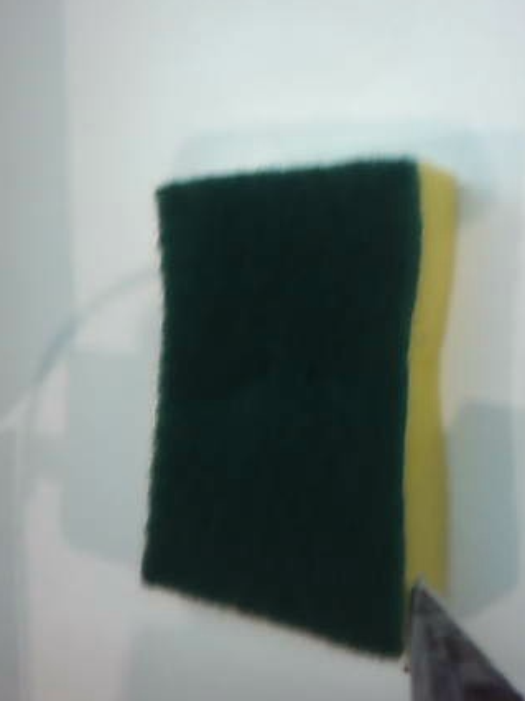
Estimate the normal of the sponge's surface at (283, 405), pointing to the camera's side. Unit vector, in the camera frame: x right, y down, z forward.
(-0.52, 0.02, -0.85)

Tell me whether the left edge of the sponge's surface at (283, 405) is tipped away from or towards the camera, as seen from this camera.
away

